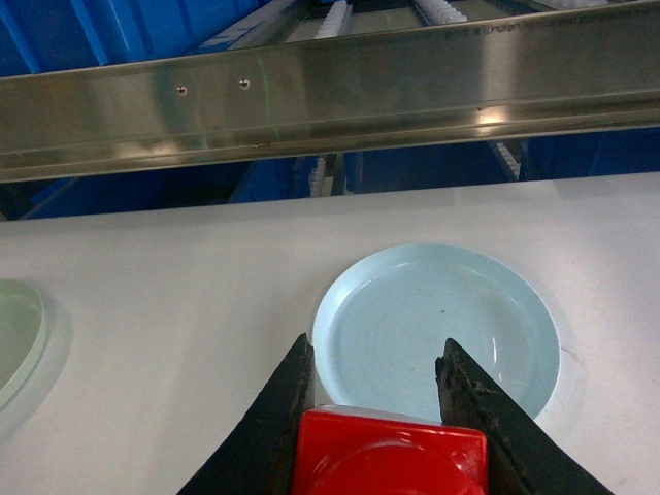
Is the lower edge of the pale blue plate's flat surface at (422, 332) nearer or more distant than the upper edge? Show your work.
Normal (right, down, forward): [-0.13, -0.69, -0.71]
Result: Nearer

